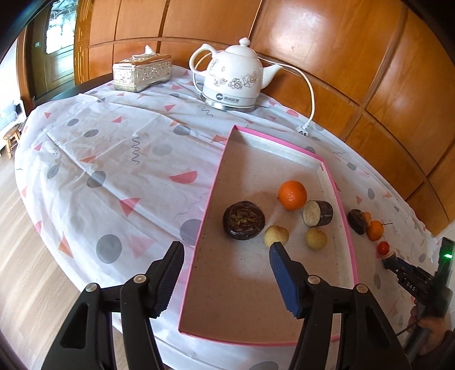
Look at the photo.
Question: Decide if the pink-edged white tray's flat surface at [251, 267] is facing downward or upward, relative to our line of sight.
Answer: Up

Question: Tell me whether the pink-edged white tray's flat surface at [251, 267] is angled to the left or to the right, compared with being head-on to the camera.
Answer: Right

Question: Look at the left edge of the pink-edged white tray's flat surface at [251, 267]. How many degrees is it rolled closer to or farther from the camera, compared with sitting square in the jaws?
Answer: Closer by 13°

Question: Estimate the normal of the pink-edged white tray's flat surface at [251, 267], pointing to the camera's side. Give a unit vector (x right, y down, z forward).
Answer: x=0.24, y=-0.66, z=-0.71

